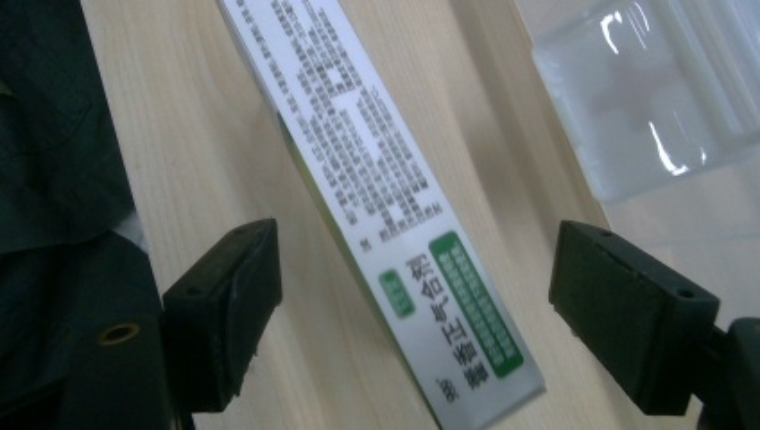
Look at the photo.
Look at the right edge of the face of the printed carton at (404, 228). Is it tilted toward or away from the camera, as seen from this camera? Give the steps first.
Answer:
Normal (right, down, forward): x=0.13, y=-0.11, z=-0.99
Result: Away from the camera.
